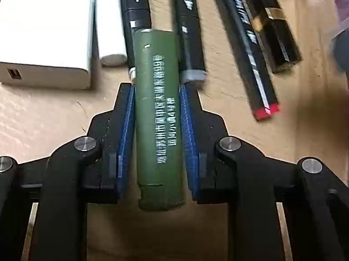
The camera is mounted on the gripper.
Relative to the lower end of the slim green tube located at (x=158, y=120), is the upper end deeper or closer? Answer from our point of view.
Deeper.

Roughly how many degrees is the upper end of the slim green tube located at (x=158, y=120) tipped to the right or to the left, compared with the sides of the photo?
2 deg to the left.

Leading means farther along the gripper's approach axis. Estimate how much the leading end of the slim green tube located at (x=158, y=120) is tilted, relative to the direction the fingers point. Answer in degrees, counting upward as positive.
46

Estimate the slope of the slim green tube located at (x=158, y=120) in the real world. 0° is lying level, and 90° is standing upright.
4 deg.

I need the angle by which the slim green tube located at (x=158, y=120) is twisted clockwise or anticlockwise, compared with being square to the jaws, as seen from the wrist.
2 deg anticlockwise.

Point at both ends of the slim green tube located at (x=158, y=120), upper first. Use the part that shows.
(x=155, y=28) and (x=161, y=210)

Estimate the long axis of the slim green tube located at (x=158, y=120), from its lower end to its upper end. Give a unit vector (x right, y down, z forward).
(-0.05, -0.99, 0.10)

